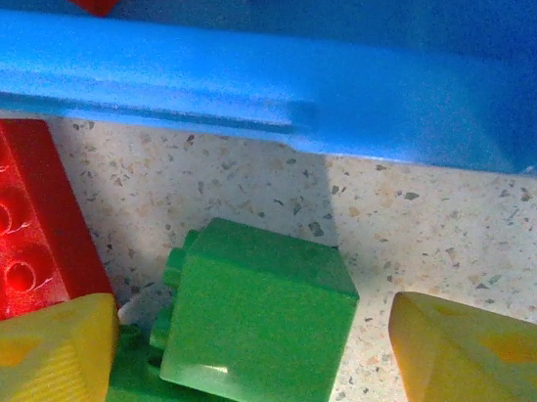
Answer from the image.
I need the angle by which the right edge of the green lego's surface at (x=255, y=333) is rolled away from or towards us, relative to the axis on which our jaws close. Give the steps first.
Normal (right, down, forward): [-0.04, 0.17, -0.98]
Line between the fingertips: [1.00, -0.01, 0.04]
Result: 5 degrees towards us
